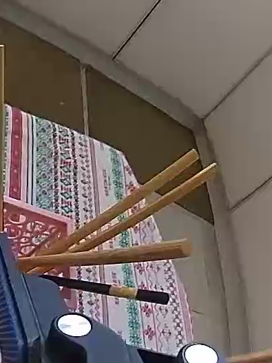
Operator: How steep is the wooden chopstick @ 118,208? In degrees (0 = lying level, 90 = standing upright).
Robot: 57°
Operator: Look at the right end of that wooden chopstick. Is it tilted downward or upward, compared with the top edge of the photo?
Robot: up
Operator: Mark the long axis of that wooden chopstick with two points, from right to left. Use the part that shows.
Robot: 197,152 and 36,259
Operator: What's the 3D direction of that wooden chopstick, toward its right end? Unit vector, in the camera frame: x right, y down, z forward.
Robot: x=0.84, y=-0.55, z=0.02
